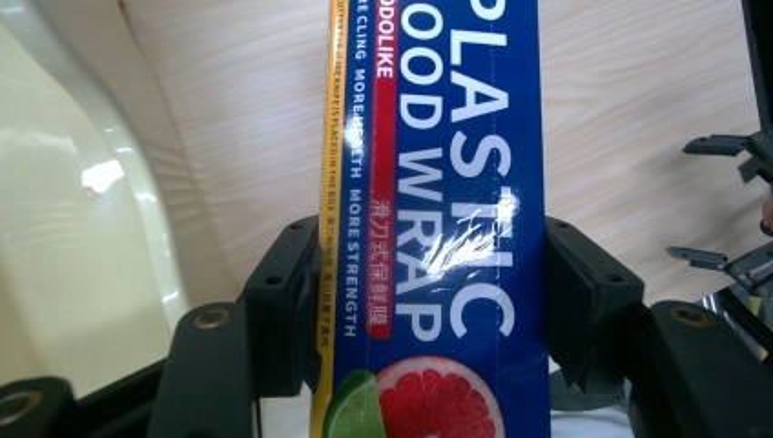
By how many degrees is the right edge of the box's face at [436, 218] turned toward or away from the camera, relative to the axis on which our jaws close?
5° away
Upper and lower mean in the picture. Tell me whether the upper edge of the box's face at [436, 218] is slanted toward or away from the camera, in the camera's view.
Away
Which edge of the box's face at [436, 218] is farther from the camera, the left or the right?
Right
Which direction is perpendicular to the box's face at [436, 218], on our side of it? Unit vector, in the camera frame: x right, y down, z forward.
[0.08, -0.18, -0.98]
